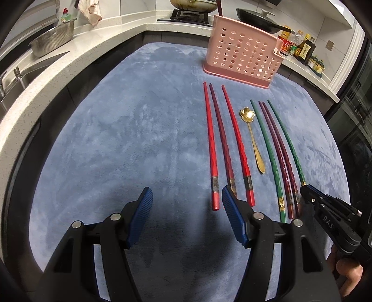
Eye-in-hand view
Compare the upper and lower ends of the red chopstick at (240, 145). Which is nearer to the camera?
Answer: The lower end.
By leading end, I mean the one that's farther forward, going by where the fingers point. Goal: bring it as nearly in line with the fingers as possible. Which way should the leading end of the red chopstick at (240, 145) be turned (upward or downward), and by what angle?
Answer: Turn it 43° downward.
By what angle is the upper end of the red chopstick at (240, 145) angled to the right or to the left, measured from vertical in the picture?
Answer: 14° to the left.
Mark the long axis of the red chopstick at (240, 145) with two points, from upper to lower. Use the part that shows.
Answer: (222, 85) and (251, 206)
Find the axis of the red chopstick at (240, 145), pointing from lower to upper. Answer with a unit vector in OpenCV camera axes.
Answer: [0.00, -0.85, 0.52]
